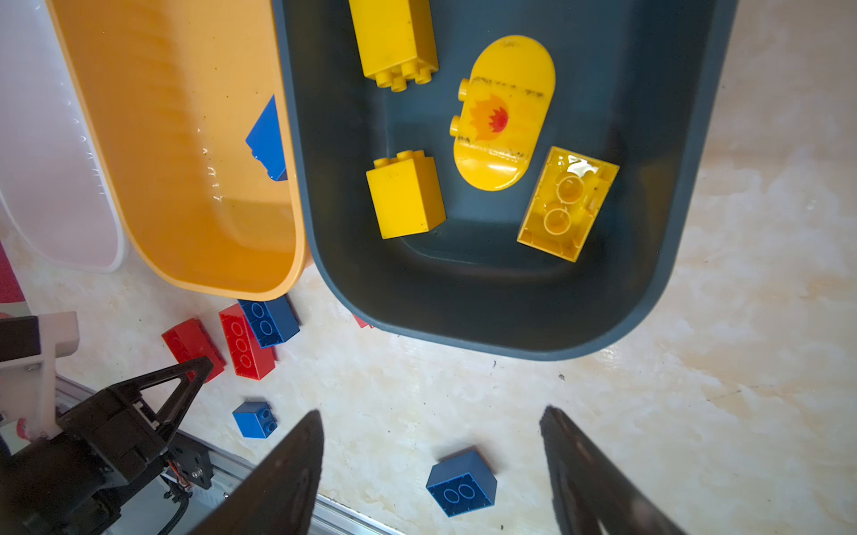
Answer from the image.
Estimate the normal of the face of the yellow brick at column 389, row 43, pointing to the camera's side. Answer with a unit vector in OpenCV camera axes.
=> x=-0.34, y=0.35, z=-0.87
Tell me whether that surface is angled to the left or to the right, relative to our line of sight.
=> To the left
